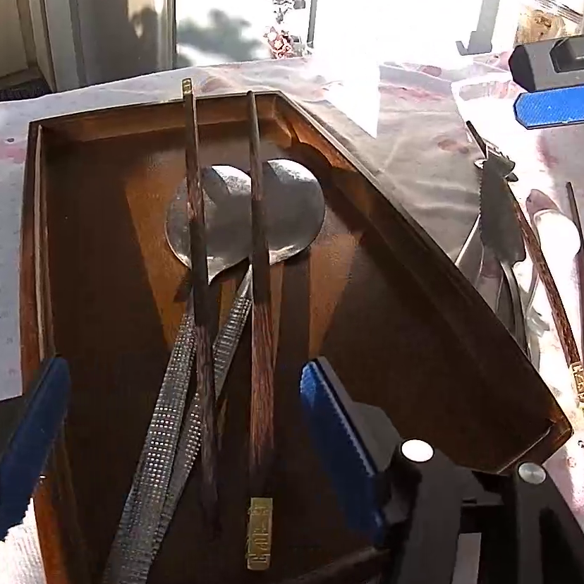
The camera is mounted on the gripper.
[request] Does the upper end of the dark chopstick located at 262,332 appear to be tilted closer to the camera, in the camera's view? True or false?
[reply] False
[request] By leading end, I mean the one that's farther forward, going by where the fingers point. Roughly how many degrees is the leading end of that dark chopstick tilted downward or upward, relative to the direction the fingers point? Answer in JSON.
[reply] {"direction": "up", "degrees": 37}
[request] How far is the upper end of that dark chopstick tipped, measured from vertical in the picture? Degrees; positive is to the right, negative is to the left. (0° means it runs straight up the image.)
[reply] 0
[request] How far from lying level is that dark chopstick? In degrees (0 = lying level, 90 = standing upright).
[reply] 9 degrees
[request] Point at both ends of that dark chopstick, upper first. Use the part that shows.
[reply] 251,91 and 255,570
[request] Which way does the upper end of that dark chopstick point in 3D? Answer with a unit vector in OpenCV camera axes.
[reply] (-0.06, -0.84, 0.53)
